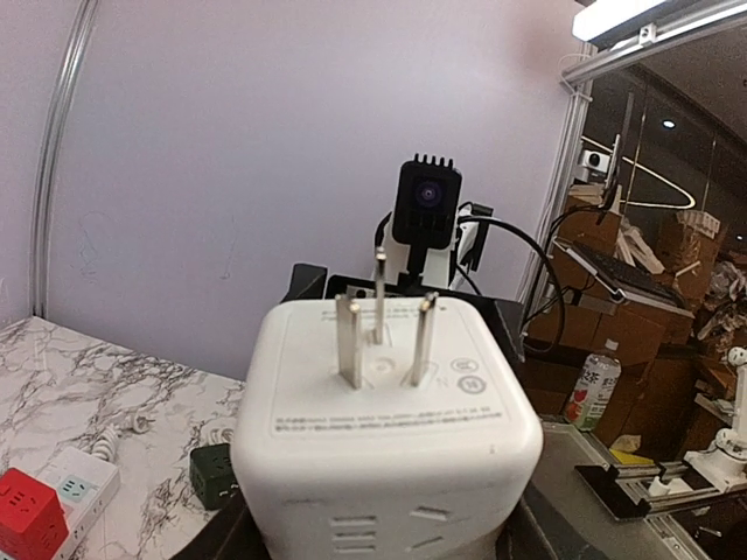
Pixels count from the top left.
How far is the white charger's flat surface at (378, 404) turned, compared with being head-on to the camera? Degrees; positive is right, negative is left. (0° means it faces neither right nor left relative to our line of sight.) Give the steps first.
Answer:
Normal (right, down, forward): [0.01, -0.86, -0.52]
Result: 1
